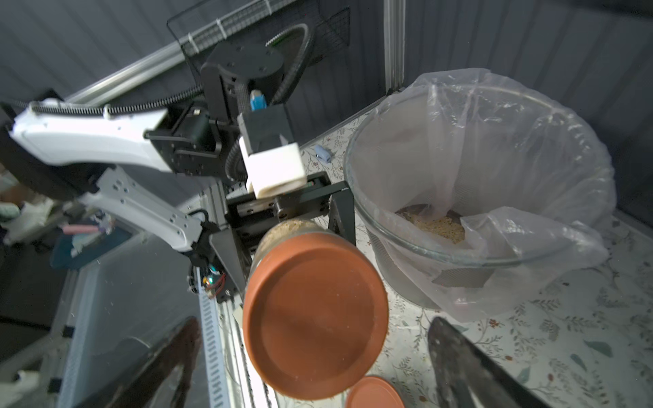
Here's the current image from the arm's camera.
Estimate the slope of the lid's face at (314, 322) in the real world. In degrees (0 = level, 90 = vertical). 48°.
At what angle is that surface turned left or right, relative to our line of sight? Right by 12°.
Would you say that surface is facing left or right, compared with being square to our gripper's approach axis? Right.
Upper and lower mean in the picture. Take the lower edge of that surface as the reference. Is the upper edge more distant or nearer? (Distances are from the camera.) Nearer.
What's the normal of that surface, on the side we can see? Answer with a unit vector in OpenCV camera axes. [0.23, 0.08, -0.97]
